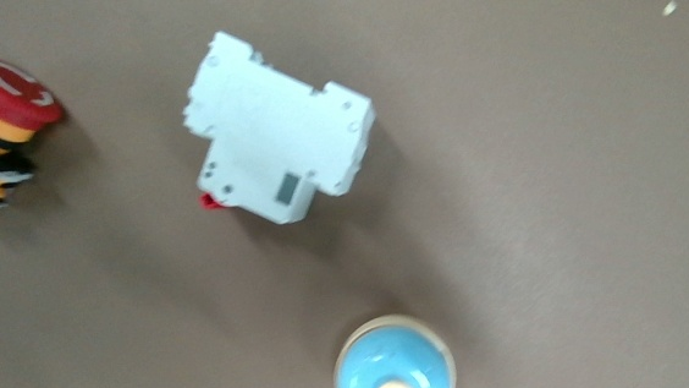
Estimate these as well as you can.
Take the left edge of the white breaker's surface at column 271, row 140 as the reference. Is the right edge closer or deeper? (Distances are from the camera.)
Closer
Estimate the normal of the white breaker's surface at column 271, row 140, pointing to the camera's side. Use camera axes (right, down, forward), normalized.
(-0.13, -0.01, -0.99)
